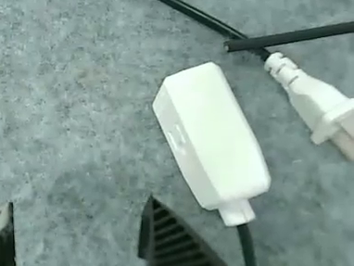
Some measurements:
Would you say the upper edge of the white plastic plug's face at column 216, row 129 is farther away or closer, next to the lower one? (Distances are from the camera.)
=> farther away
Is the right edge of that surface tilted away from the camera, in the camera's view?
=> yes
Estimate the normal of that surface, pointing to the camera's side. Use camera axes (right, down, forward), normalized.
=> (0.14, -0.24, -0.96)
